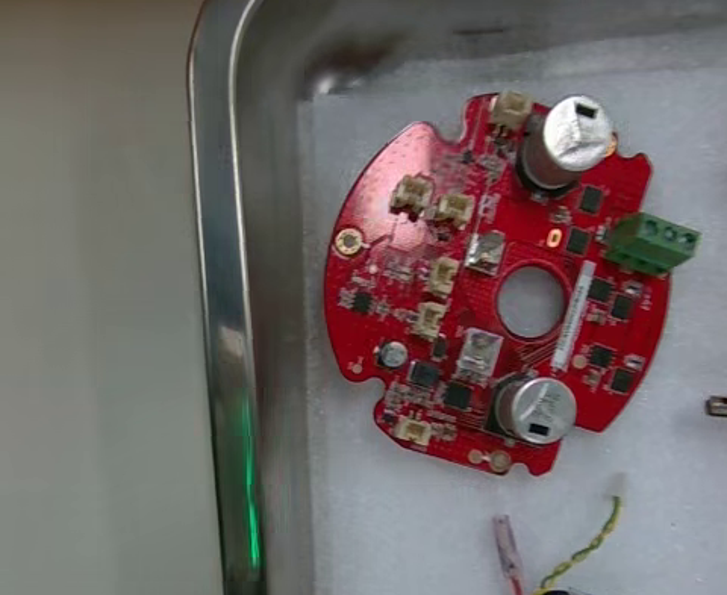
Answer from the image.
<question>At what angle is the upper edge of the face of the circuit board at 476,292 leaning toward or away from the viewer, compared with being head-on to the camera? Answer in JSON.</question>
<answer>{"direction": "away", "degrees": 7}</answer>
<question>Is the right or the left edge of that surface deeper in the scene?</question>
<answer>The right edge</answer>
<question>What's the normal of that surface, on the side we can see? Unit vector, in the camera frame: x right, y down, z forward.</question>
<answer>x=0.11, y=-0.12, z=-0.99</answer>
